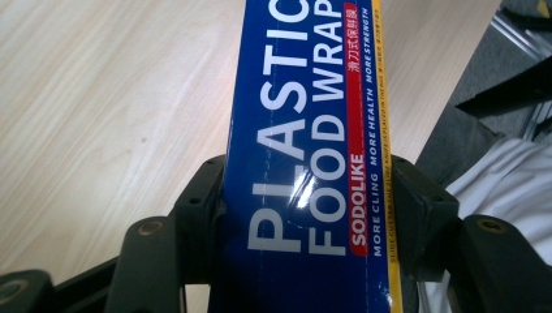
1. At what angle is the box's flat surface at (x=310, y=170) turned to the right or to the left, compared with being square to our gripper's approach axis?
Right by 2 degrees
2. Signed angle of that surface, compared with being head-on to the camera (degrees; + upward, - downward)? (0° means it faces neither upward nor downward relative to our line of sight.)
15
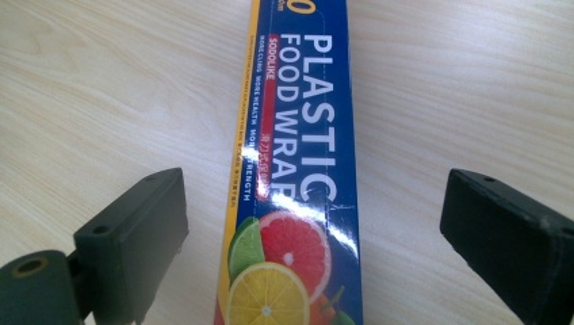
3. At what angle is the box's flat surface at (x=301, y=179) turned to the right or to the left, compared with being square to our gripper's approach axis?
Left by 4 degrees
